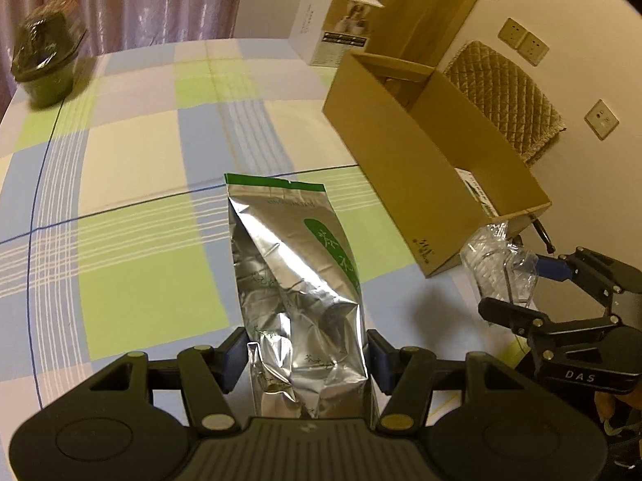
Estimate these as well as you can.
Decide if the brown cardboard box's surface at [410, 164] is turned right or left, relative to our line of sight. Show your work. Normal (right, down, forward): (-0.88, 0.23, -0.42)
Result: Left.
